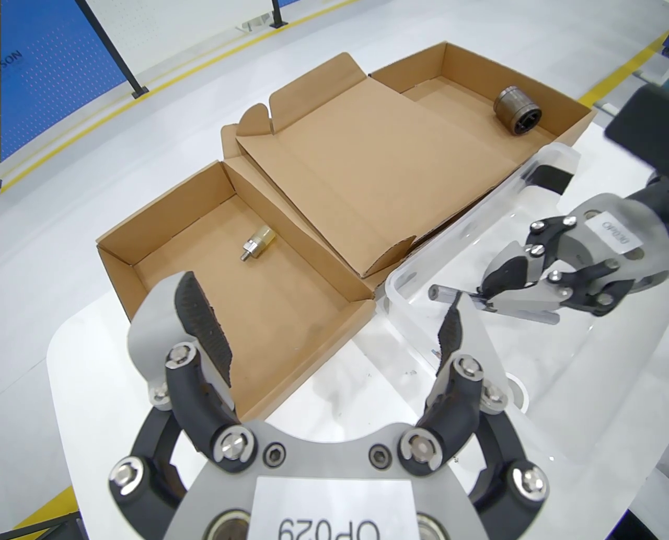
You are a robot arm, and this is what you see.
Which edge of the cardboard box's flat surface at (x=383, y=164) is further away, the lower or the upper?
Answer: Upper
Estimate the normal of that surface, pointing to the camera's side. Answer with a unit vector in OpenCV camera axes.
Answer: x=-0.12, y=-0.42, z=-0.90
